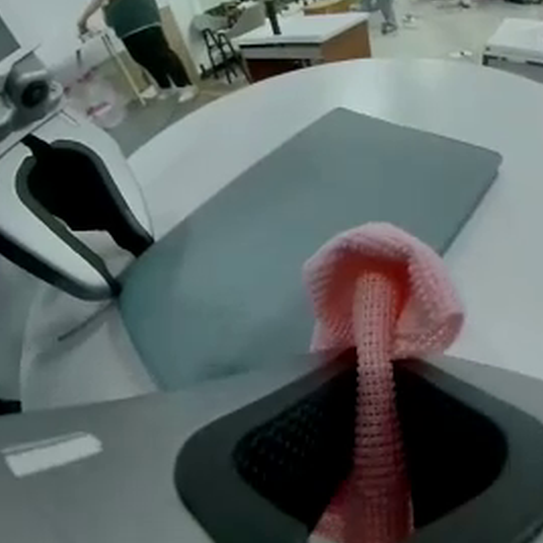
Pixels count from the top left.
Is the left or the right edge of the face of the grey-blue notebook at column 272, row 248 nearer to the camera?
the right edge
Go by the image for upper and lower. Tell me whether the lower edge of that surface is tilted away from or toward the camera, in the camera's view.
toward the camera
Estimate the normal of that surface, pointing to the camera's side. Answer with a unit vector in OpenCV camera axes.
[-0.39, -0.52, -0.76]
